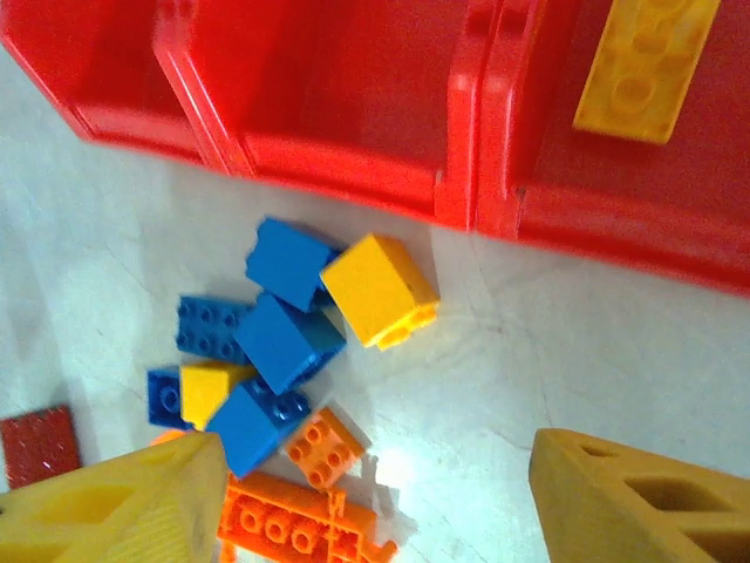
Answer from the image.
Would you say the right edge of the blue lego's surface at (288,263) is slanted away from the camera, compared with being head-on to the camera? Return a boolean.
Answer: false
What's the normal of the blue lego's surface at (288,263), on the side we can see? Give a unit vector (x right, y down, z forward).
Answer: x=-0.39, y=0.01, z=-0.92
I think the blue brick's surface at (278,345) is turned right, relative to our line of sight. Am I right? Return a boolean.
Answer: false
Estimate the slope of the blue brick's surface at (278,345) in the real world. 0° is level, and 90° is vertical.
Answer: 1 deg
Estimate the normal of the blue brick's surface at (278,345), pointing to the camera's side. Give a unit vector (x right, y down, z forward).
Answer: x=-0.40, y=0.05, z=-0.91
